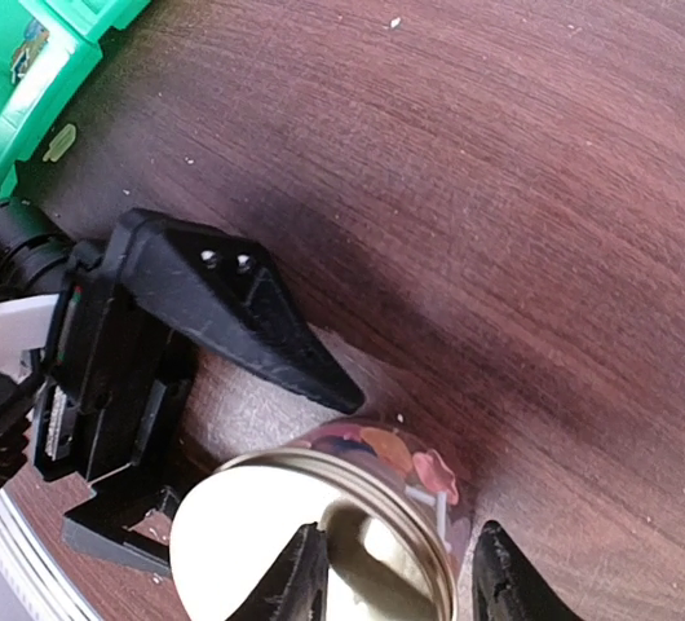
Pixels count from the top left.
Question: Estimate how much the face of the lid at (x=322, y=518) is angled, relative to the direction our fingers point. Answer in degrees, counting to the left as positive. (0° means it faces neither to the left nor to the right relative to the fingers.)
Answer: 17

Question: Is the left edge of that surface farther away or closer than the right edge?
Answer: farther away

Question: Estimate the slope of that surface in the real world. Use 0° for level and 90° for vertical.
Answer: 2 degrees

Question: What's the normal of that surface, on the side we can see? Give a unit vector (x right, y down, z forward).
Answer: (-0.38, -0.04, -0.93)

